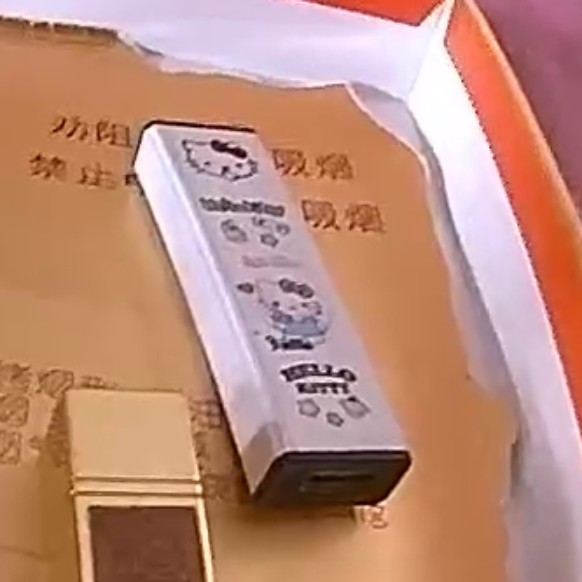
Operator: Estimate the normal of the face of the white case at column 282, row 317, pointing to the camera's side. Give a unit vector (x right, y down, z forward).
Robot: (0.34, -0.72, -0.61)
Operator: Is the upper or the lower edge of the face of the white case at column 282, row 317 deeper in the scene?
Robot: the upper edge
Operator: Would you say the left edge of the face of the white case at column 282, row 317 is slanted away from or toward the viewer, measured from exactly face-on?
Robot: toward the viewer
